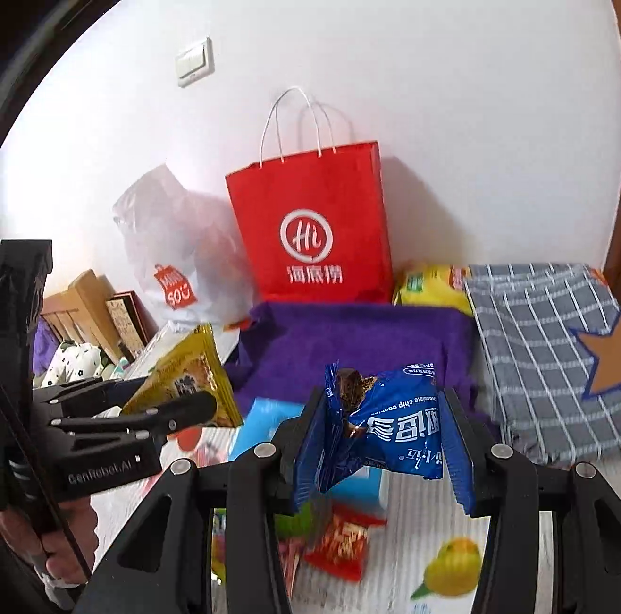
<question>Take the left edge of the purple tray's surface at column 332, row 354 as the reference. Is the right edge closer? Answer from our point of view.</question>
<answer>yes</answer>
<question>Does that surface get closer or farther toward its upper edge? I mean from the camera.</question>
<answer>farther</answer>
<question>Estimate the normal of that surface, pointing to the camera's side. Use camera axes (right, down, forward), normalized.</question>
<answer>x=-0.24, y=-0.81, z=-0.54</answer>
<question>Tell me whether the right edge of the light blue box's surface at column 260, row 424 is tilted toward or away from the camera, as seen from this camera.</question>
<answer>toward</answer>
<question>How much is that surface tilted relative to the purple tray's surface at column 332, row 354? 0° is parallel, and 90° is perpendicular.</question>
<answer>2 deg</answer>
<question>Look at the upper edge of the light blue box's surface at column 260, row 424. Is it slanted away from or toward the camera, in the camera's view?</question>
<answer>away</answer>
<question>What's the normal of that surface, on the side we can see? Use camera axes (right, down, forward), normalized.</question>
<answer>x=-0.28, y=-0.80, z=-0.53</answer>
